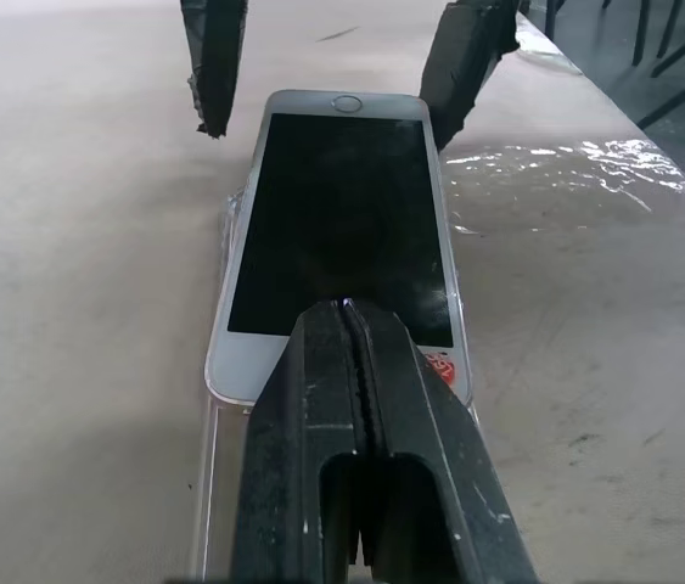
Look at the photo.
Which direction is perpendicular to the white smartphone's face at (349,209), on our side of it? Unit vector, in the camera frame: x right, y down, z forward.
[0.13, -0.57, -0.81]
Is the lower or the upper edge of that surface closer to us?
lower
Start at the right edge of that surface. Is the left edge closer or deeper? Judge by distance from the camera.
closer
